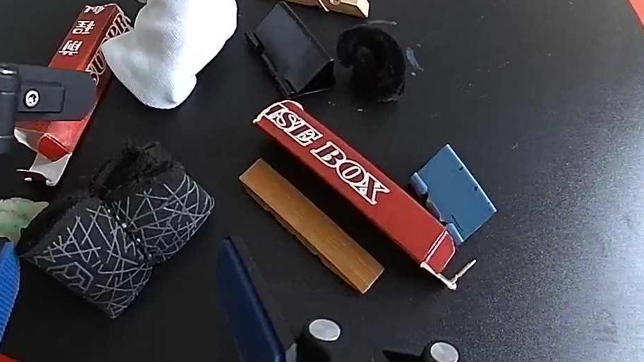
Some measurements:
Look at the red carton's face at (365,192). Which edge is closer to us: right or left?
left
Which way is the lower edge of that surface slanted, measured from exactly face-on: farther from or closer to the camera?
closer
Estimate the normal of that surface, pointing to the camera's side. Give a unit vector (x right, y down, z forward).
[0.13, -0.41, -0.90]
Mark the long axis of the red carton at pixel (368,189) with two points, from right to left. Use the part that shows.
(463,277) and (265,105)
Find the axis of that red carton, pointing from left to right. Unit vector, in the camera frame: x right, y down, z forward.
[0.76, 0.63, -0.17]
